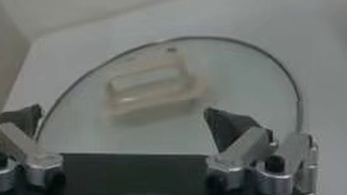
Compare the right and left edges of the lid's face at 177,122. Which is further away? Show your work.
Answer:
Normal (right, down, forward): (-0.25, -0.74, -0.63)
Result: Left
